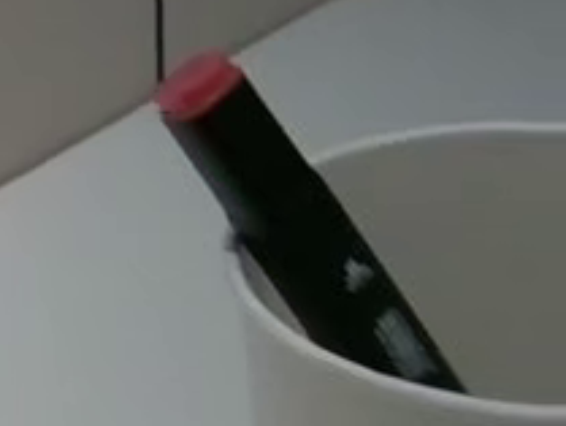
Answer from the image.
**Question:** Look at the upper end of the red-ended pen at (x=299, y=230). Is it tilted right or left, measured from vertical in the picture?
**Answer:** Left

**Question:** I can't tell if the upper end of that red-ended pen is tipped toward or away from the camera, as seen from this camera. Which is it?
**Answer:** Toward the camera

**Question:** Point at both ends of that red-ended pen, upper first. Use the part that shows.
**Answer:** (x=180, y=67) and (x=427, y=406)

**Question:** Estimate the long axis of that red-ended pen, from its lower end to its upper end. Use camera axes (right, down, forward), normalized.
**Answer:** (-0.48, -0.72, -0.50)

